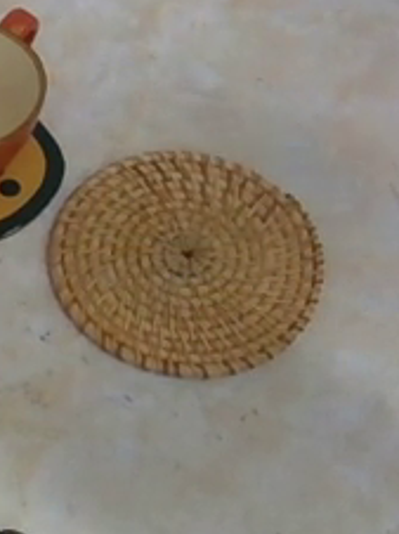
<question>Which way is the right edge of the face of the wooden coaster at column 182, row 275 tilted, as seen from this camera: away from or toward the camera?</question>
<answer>away</answer>
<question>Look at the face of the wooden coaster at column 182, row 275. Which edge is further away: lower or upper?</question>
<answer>upper</answer>
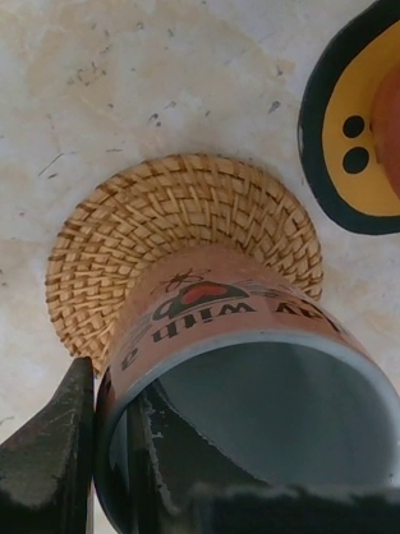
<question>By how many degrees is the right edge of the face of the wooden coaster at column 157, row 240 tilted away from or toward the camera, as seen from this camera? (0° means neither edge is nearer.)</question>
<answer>4° away</answer>
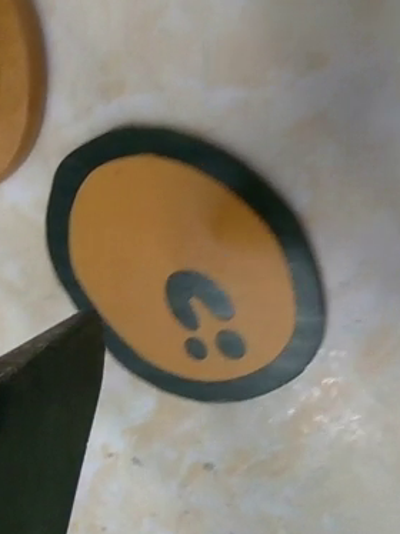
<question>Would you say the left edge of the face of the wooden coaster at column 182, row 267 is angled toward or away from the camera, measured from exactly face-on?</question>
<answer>away</answer>
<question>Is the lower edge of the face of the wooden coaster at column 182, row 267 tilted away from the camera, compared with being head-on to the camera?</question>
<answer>yes</answer>
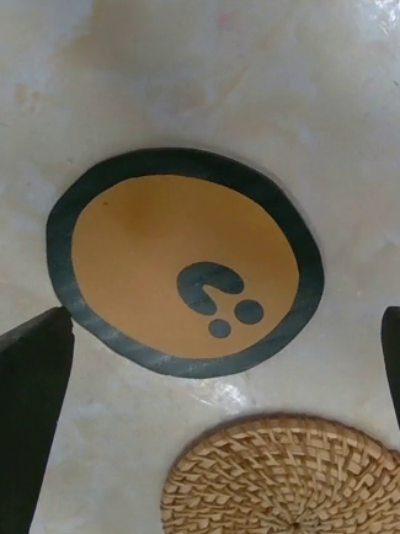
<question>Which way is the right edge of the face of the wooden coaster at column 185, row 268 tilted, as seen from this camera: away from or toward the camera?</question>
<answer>toward</answer>
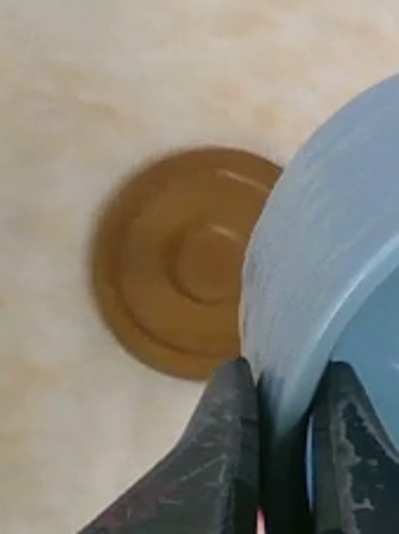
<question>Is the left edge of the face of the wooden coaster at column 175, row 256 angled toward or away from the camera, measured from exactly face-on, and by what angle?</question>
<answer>1° away</answer>
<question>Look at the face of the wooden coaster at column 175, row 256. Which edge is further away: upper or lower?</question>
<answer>upper</answer>
